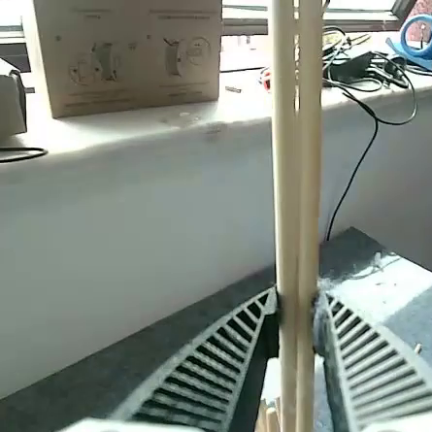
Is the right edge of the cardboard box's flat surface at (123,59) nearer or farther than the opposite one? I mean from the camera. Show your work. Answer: Normal (right, down, forward): x=0.55, y=0.43, z=-0.71
Result: farther
